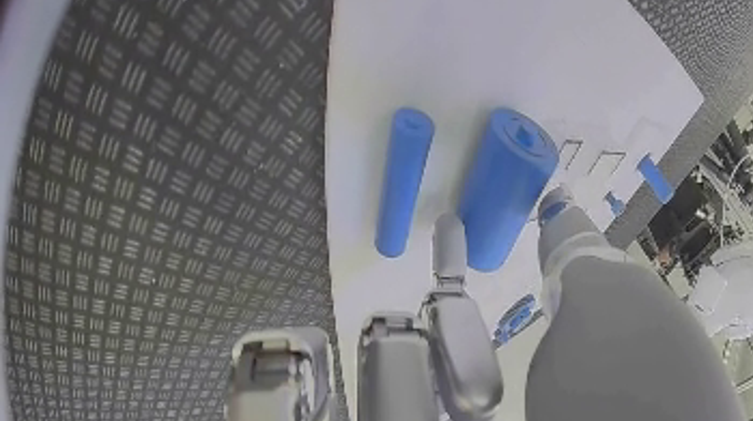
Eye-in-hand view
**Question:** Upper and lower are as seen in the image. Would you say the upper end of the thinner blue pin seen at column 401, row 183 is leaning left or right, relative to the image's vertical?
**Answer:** right

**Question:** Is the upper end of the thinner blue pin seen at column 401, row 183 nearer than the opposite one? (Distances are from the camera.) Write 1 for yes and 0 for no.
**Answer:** 1

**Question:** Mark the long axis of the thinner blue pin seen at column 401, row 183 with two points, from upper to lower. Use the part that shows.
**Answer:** column 416, row 110 and column 388, row 257

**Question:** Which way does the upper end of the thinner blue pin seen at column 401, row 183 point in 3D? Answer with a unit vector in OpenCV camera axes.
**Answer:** x=0.11, y=-0.74, z=-0.66

